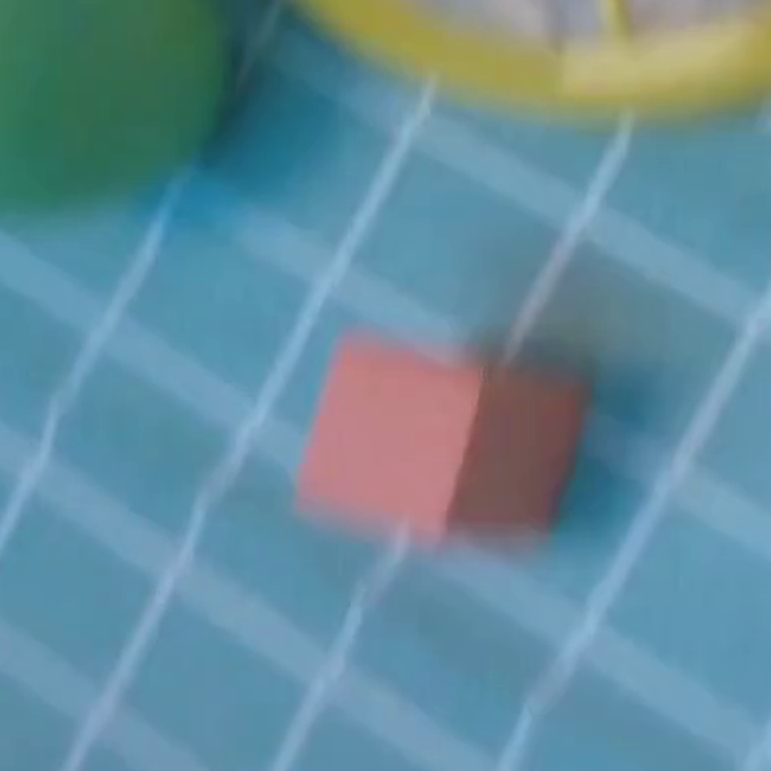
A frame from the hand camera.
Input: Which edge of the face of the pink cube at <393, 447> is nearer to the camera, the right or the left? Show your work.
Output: Normal (right, down, forward): [-0.70, -0.09, -0.71]
Result: Right.
